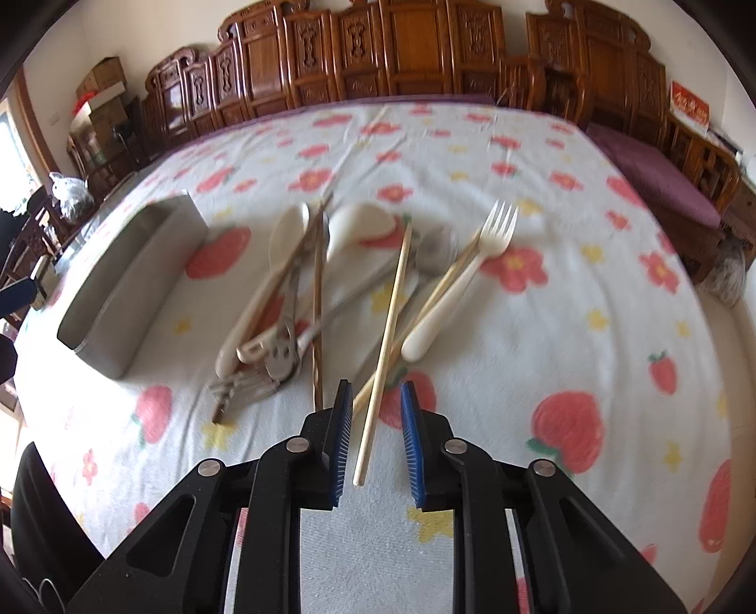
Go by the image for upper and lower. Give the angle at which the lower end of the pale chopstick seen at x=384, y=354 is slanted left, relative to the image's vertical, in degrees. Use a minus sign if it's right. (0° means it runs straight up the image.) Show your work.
Ends: lower x=357, y=486; upper x=410, y=222
Result: 11
